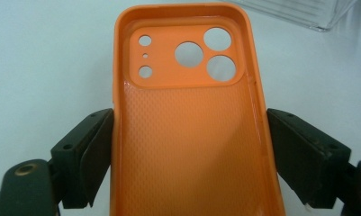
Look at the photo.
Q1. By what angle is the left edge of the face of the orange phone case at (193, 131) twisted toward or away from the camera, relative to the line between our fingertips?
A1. 0 degrees

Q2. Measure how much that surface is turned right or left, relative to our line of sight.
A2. right by 7 degrees

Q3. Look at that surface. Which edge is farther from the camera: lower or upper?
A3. upper

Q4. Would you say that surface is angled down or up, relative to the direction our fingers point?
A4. up

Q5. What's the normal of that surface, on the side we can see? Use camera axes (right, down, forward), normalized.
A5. [0.05, -0.26, -0.96]

